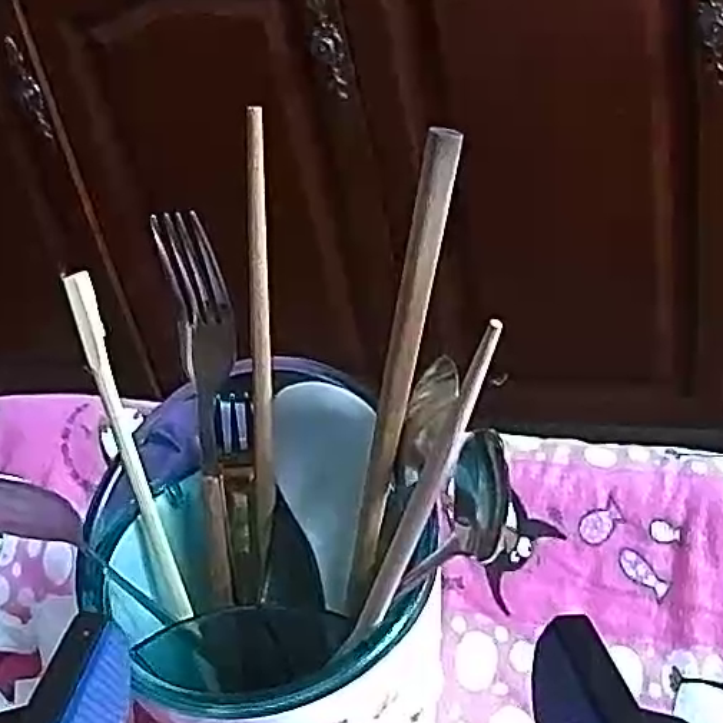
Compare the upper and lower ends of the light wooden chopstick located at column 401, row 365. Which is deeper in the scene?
lower
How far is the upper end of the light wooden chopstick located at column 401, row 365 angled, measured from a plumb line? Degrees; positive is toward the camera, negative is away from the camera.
-6
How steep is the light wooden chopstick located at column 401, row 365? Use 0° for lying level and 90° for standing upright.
69 degrees
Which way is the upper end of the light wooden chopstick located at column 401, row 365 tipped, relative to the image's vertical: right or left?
right
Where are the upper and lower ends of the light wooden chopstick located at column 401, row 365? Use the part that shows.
column 447, row 128 and column 351, row 601
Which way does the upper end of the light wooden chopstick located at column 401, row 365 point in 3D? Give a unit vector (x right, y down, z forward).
x=0.15, y=-0.87, z=-0.47
